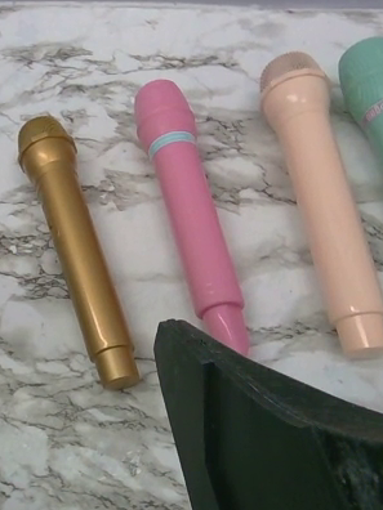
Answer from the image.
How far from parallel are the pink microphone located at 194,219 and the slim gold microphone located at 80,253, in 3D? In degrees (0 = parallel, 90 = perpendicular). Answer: 8°
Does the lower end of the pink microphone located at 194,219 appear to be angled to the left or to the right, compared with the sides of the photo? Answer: right
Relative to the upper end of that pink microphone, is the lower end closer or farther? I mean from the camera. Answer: closer
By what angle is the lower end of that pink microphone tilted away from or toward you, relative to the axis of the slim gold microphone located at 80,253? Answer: 0°
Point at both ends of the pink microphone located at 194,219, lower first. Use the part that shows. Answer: 233,357 and 154,80
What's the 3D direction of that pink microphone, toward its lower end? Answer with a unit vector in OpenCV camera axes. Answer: (0.23, 0.87, -0.43)
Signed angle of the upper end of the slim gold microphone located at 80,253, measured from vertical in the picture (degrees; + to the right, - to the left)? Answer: -18
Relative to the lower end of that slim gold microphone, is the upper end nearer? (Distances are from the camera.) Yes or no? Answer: no
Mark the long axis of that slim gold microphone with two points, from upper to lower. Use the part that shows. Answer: 36,116 and 122,388
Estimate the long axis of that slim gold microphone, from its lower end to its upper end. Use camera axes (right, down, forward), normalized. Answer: (-0.36, -0.83, 0.43)
